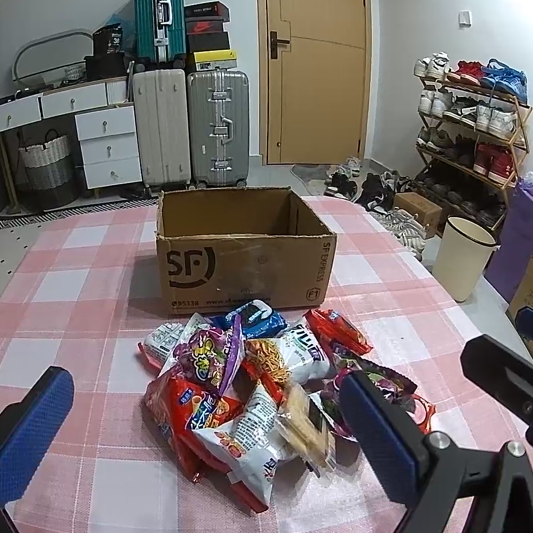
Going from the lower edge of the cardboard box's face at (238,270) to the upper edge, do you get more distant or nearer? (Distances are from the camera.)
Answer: nearer
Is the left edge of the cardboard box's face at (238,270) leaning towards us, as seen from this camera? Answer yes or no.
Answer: yes
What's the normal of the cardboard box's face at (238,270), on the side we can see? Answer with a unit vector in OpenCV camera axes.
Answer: x=0.19, y=0.55, z=-0.81
